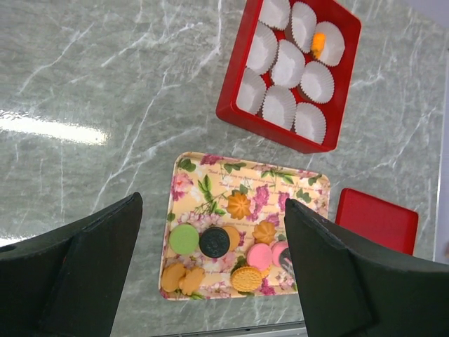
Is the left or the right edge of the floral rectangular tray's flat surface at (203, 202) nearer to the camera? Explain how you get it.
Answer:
Normal (right, down, forward): x=0.41, y=-0.02, z=-0.91
Result: left
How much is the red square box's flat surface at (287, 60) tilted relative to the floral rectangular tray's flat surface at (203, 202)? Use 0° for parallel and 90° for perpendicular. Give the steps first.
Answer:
Normal (right, down, forward): x=0.37, y=0.03, z=-0.93
Other normal: x=0.41, y=-0.02, z=-0.91
Result: 4°
